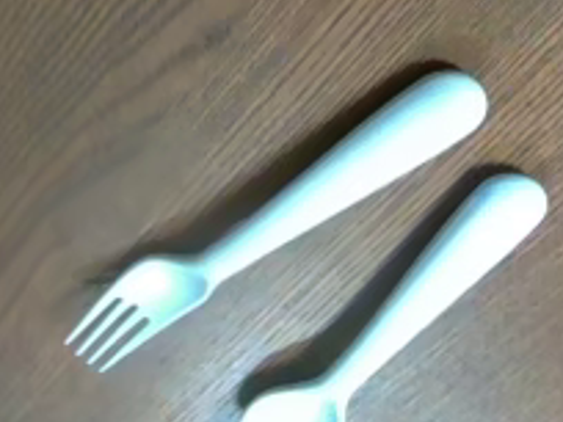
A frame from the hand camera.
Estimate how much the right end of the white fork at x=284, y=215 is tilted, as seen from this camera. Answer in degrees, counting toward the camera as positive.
33
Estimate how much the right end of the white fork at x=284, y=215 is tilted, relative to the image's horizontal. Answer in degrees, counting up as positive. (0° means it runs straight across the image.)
33
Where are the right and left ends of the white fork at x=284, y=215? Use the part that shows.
x=480, y=85 and x=72, y=353
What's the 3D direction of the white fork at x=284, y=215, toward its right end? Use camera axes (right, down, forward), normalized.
x=0.72, y=-0.46, z=-0.52
